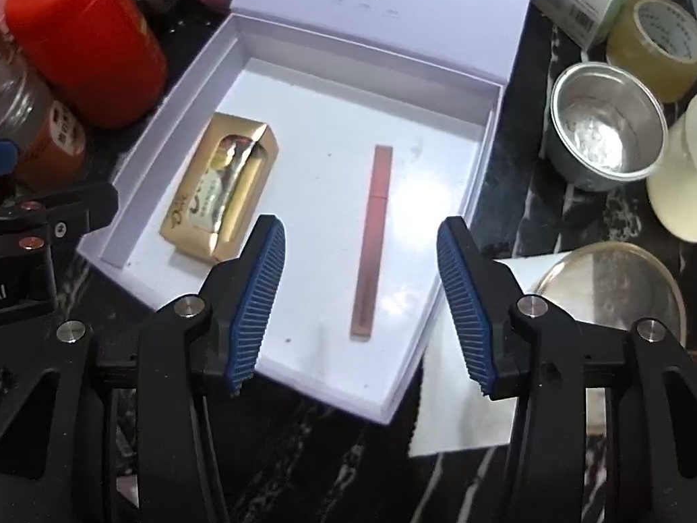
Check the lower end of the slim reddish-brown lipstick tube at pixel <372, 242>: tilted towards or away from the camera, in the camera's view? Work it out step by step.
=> Ends: lower <359, 339>; upper <384, 145>
Axis, upper to lower (right, down, forward): [-0.14, 0.97, -0.20]
Result: Towards
